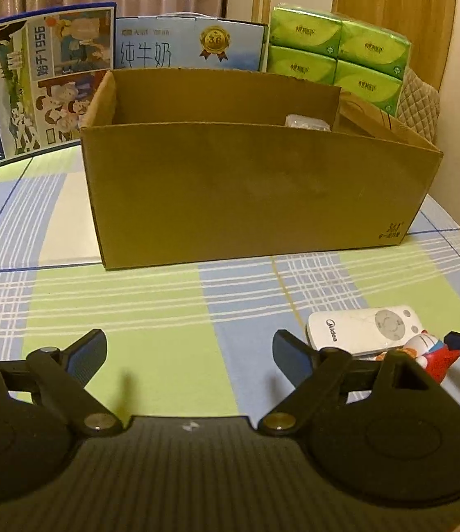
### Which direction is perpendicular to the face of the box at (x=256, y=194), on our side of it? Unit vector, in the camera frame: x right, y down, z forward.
(0.24, 0.74, -0.63)

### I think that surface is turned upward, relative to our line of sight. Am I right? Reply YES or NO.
NO

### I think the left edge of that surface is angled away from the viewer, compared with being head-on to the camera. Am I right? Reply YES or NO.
NO

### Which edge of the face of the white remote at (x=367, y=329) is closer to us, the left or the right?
left

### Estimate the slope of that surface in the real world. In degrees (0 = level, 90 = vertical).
1°

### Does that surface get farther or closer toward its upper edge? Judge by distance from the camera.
farther

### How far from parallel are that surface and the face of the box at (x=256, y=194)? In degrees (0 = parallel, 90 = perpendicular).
88°

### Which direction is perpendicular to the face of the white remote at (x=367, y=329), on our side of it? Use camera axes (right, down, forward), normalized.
(0.13, -0.70, -0.71)

